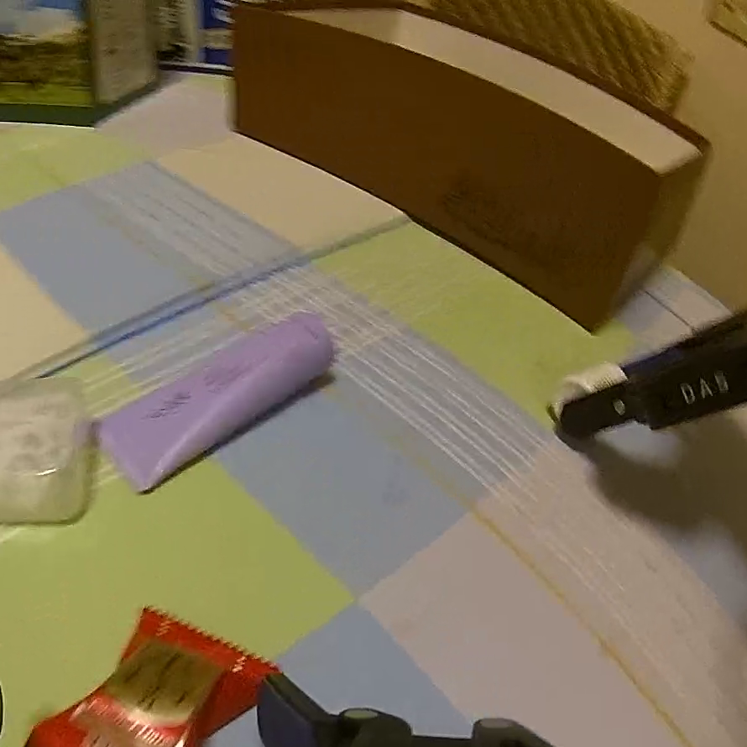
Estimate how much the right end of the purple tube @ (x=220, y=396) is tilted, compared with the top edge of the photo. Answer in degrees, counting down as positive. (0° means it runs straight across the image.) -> -33
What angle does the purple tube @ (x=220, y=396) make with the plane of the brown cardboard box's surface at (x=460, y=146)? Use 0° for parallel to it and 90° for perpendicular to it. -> 77°
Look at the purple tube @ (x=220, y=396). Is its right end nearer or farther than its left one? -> farther
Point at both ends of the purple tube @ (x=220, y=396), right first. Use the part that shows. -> (x=327, y=329) and (x=114, y=466)
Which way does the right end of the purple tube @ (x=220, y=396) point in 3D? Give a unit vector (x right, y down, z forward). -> [0.73, -0.49, 0.47]
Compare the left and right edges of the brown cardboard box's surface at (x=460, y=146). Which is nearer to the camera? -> the right edge
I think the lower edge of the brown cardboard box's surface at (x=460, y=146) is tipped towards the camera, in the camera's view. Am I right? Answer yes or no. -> no
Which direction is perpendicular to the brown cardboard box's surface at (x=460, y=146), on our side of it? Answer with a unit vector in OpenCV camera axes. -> [-0.64, 0.42, -0.65]
